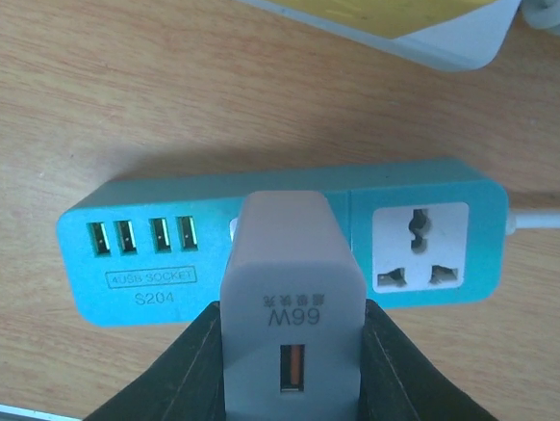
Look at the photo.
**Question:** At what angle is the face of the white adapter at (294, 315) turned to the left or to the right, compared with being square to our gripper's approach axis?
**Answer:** to the right by 4°

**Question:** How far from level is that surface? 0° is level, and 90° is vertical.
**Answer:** 4°

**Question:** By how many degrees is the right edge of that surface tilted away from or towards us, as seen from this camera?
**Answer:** away from us by 4°

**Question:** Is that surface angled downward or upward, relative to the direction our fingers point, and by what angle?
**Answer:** upward by 12°

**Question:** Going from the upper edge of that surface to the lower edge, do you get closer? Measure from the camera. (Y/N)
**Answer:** N

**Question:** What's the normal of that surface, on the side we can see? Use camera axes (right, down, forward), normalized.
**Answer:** [0.02, 0.29, -0.96]

